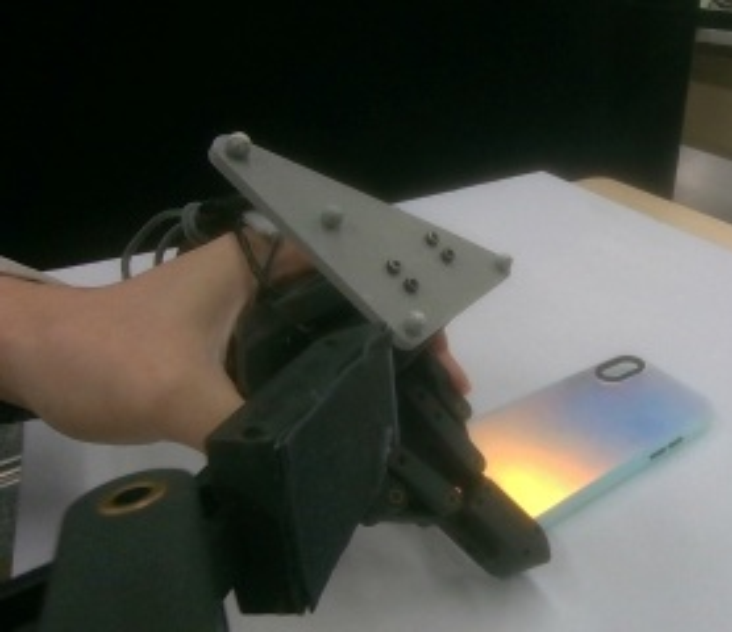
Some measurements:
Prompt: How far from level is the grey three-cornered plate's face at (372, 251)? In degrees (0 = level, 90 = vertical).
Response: 43 degrees.

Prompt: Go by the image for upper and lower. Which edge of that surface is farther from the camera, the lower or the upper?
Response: Upper.

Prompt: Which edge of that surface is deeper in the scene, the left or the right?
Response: Right.

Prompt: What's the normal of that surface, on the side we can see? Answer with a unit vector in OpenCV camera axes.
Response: x=0.37, y=-0.44, z=-0.82

